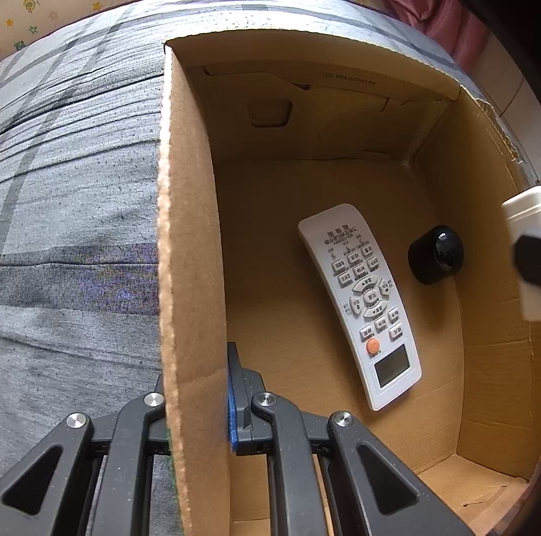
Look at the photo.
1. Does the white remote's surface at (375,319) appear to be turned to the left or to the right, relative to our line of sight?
right
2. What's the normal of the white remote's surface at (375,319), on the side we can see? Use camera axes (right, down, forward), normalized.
[0.12, -0.19, -0.97]
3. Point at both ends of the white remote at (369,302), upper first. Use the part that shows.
(323,208) and (399,401)
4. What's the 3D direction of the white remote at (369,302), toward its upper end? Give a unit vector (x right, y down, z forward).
[-0.43, -0.89, 0.13]
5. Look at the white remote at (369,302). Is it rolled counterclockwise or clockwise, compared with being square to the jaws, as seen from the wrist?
CCW
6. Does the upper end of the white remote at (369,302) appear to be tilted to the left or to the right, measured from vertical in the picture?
left
